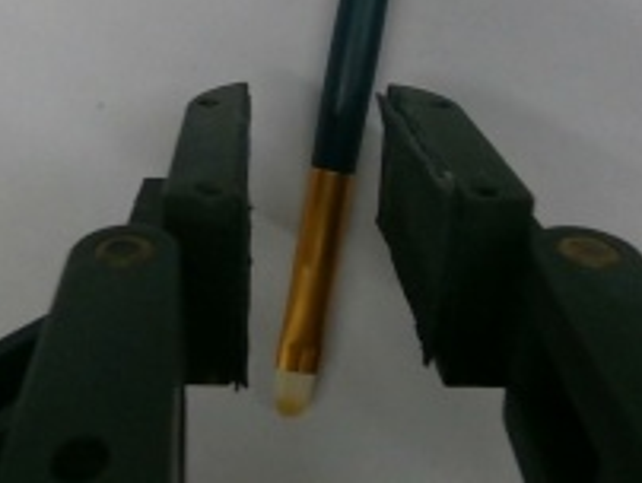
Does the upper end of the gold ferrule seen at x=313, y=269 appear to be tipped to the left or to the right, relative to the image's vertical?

to the right

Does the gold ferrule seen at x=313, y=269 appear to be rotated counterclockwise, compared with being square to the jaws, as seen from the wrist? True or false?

false

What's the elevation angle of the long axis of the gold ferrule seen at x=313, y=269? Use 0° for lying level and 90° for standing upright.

0 degrees

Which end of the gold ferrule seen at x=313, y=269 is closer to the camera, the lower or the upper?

the upper end

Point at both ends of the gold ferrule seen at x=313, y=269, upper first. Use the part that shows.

x=331, y=171 and x=295, y=373

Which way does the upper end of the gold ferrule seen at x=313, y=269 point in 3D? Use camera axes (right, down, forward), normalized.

[0.18, -0.95, -0.26]

